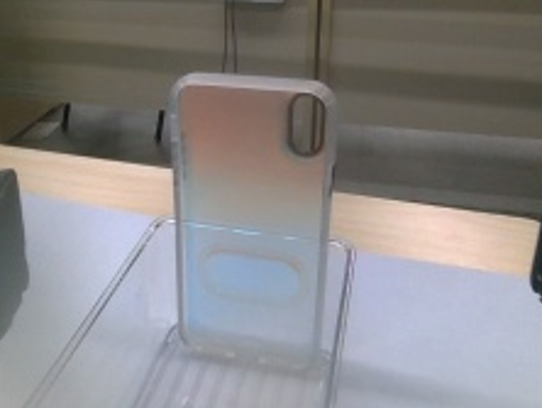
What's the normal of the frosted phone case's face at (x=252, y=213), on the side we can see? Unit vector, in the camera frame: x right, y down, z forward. (-0.16, 0.46, -0.87)
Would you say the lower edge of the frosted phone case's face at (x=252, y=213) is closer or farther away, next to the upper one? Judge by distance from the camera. Farther away
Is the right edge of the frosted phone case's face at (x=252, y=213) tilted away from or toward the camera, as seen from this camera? Toward the camera
